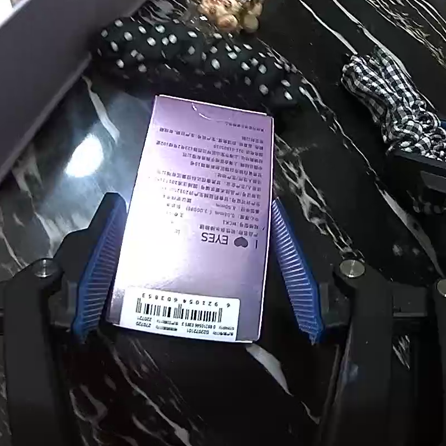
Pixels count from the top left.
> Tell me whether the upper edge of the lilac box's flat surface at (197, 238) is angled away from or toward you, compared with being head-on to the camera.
away from me
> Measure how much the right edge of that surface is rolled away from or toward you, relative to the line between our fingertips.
away from me by 1°
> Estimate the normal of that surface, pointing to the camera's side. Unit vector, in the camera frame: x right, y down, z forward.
(0.11, -0.25, -0.96)
